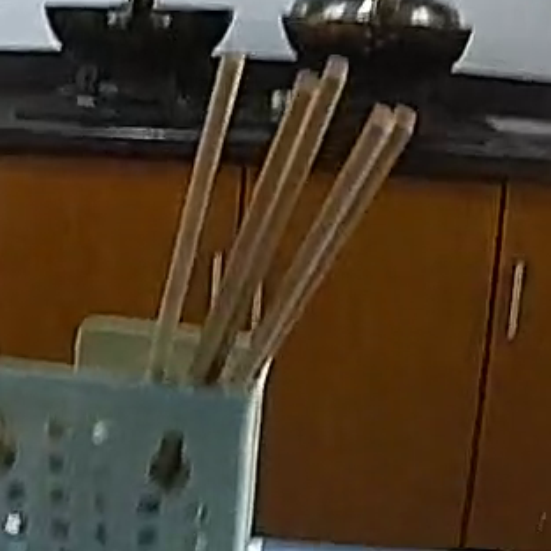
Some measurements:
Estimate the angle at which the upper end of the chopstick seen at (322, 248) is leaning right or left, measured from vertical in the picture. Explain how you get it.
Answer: Ends: upper (404, 106); lower (239, 390)
Result: 30 degrees right
